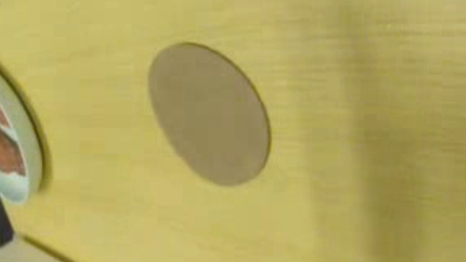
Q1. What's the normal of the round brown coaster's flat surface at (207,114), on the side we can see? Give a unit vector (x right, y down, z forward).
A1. [-0.63, 0.37, -0.68]

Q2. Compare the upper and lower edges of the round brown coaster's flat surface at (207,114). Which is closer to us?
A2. The upper edge

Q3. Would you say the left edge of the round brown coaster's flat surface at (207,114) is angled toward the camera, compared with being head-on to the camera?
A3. No

